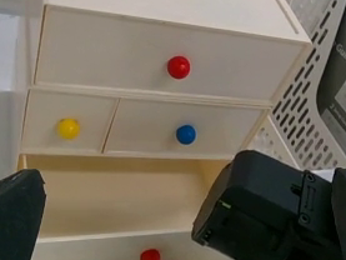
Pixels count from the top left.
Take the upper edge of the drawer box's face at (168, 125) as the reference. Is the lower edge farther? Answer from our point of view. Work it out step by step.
Normal (right, down, forward): (0.21, 0.74, -0.64)
Result: yes

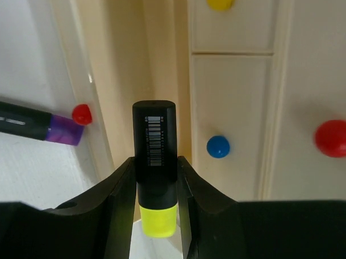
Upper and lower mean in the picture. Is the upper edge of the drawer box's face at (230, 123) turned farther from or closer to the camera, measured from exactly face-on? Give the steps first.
Normal (right, down, forward): (-0.82, 0.27, -0.51)
Result: closer

